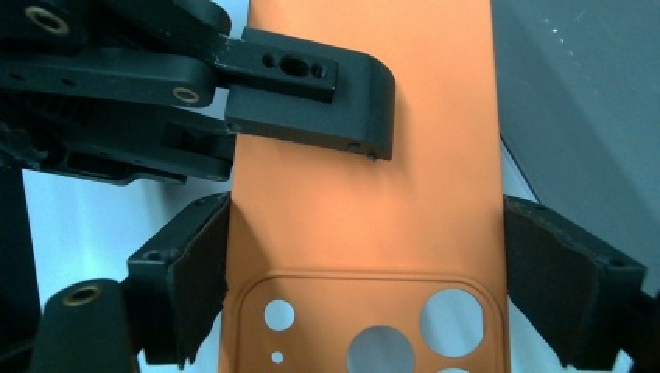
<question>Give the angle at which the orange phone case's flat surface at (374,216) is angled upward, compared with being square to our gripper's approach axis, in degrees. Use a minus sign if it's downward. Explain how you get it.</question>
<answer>Normal (right, down, forward): x=0.00, y=-0.19, z=-0.98
Fingers: x=-0.01, y=-0.31, z=0.95
Result: 29</answer>
